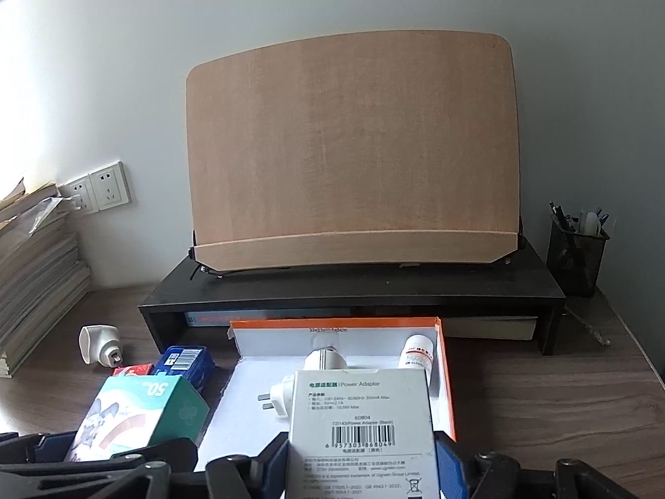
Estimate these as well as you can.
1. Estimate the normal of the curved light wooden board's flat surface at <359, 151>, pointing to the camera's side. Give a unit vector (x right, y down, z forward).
[-0.20, 0.15, -0.97]
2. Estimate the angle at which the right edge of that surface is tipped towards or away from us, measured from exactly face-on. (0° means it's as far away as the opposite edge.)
8 degrees towards.
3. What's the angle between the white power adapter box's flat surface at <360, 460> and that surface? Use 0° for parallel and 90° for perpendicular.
62 degrees.
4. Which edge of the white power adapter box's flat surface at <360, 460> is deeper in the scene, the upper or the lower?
Upper.
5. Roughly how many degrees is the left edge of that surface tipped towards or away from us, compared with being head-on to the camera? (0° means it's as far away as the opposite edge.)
1 degree away.
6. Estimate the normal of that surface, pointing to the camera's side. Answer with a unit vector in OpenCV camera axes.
[-0.06, -0.80, -0.59]
